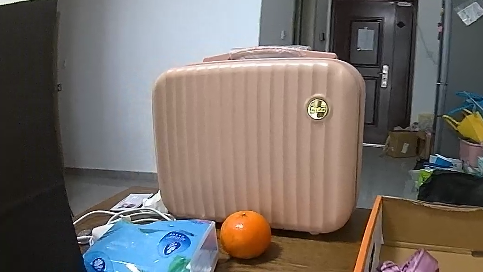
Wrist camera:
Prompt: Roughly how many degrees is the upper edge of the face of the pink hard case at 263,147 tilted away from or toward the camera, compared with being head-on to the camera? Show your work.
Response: Normal (right, down, forward): (-0.40, 0.17, -0.90)
Result: 12° toward

